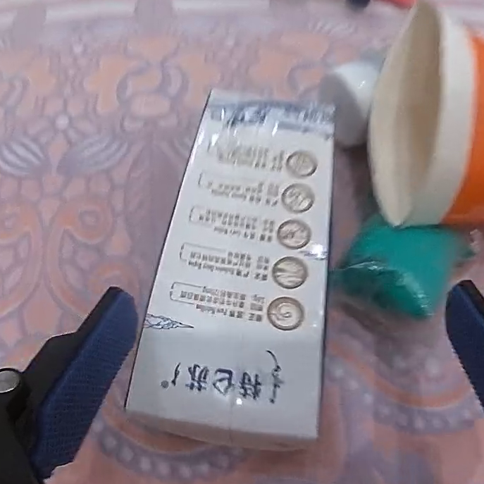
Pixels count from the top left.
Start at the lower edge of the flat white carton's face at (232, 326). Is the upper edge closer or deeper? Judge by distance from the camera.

deeper

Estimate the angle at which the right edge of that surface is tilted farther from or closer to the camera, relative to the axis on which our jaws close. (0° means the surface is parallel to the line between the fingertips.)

farther from the camera by 6 degrees

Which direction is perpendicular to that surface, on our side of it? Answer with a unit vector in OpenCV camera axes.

[0.03, -0.53, -0.85]

